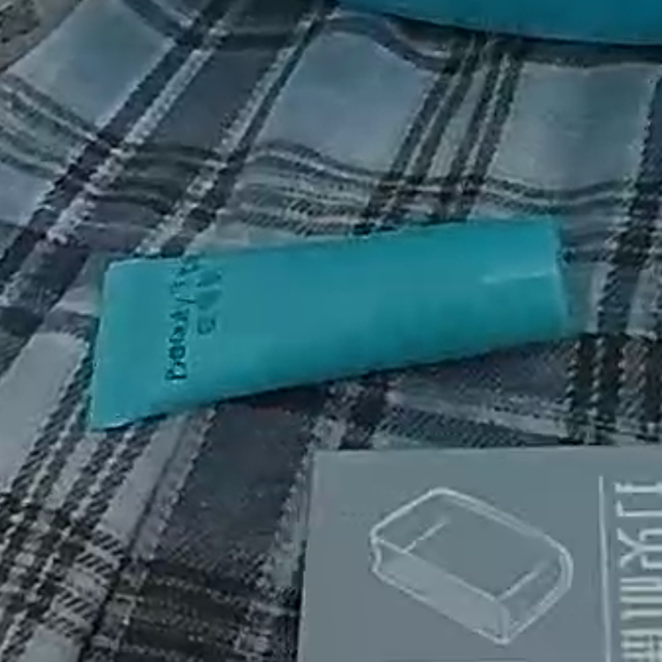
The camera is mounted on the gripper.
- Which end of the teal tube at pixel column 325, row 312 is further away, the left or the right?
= Left
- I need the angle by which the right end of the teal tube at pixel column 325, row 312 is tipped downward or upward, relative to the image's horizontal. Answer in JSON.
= {"direction": "up", "degrees": 9}
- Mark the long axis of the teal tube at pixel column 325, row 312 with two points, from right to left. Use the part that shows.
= column 577, row 276 and column 74, row 352
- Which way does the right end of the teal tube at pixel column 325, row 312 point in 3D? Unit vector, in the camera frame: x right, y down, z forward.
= (0.95, -0.14, -0.27)
